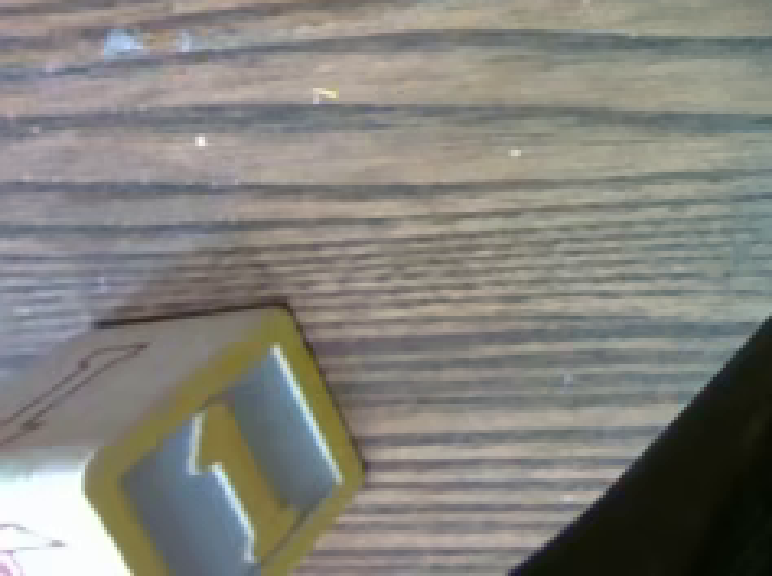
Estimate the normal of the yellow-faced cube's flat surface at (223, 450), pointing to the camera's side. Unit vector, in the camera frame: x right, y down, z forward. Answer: [0.76, -0.06, -0.65]
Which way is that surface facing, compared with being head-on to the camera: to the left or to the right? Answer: To the right
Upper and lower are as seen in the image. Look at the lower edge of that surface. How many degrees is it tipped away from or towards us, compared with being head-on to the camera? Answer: 0°
